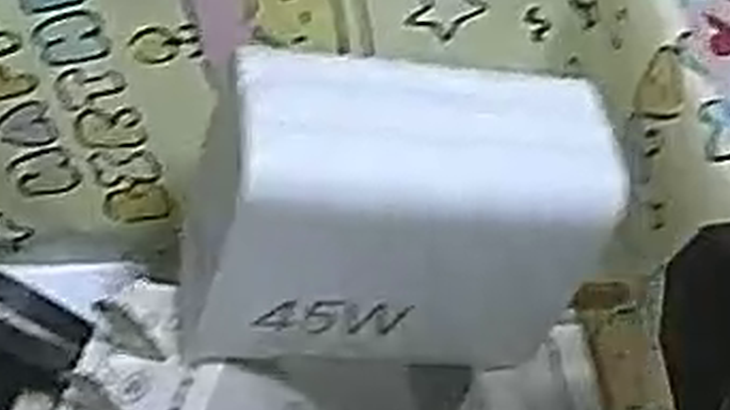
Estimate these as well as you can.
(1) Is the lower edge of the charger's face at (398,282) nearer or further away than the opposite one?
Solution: further away
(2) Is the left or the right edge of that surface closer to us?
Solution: left
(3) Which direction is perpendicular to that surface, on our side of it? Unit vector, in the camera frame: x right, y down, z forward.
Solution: x=0.15, y=0.76, z=-0.63
